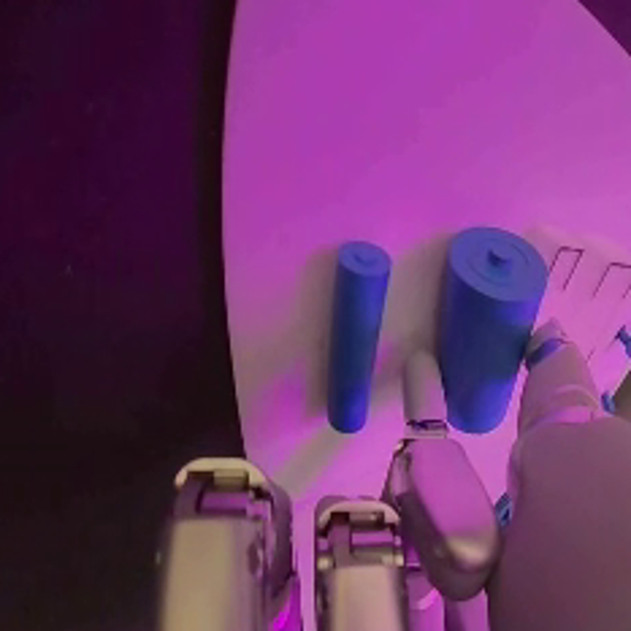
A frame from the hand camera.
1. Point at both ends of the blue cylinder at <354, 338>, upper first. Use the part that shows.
<368, 243> and <343, 432>
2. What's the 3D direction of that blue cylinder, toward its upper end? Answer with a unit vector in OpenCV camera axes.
(0.06, -0.82, -0.57)
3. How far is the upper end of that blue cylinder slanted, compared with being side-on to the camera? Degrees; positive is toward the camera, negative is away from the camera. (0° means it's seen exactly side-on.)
39
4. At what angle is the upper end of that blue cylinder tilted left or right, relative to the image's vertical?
right by 8°
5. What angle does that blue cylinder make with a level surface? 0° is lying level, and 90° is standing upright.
2°
